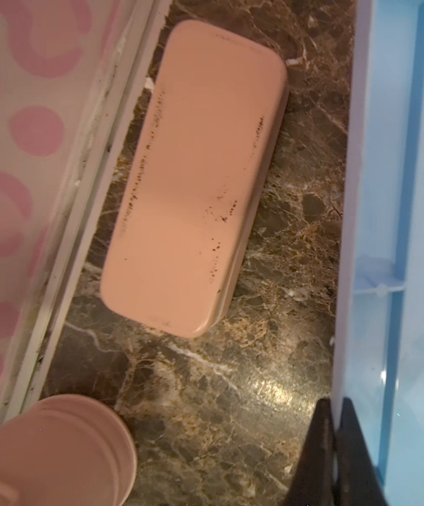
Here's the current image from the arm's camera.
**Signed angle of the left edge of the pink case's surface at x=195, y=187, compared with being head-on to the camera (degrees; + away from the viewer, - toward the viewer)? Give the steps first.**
Normal (right, down, forward): (-0.37, 0.08, -0.93)
Result: 24

